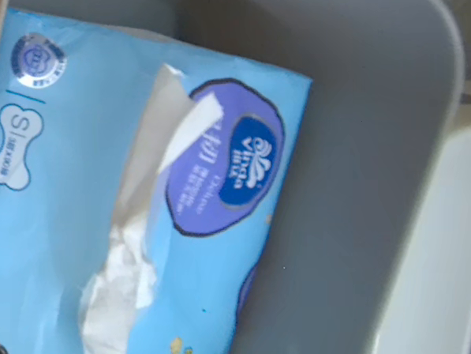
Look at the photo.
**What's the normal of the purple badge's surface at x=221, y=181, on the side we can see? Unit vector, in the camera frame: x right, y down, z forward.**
[0.68, 0.36, -0.65]

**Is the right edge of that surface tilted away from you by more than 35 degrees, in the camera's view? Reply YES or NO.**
YES

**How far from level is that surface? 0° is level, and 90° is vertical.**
6 degrees.

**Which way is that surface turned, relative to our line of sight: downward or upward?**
Downward.

